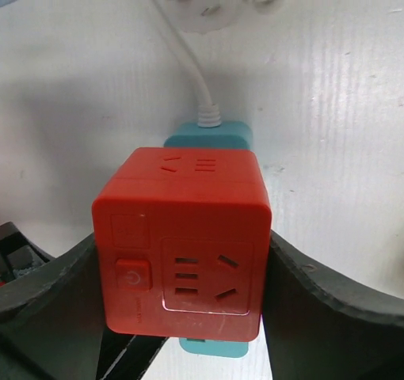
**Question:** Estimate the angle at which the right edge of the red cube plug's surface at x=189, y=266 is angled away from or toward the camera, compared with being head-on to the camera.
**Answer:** Toward by 7 degrees.

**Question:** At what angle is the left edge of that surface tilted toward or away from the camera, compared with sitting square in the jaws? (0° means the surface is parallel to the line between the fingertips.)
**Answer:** Away by 6 degrees.

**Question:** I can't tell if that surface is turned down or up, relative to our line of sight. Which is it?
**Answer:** Down.

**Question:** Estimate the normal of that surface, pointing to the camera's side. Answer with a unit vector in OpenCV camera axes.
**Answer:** (-0.07, 0.35, -0.93)

